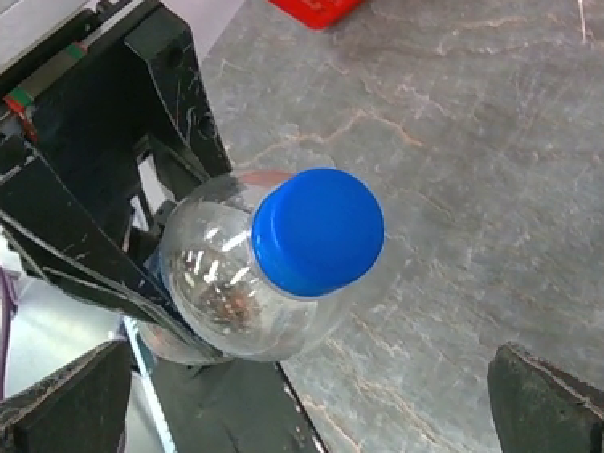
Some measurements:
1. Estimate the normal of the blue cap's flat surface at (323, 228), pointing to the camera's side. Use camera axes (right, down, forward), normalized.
x=0.20, y=-0.25, z=-0.95
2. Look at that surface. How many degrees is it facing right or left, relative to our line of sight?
Right by 14 degrees.
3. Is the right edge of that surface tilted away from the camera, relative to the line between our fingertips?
Yep.
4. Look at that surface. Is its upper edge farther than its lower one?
Yep.
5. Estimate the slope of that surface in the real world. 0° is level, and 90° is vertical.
55 degrees.
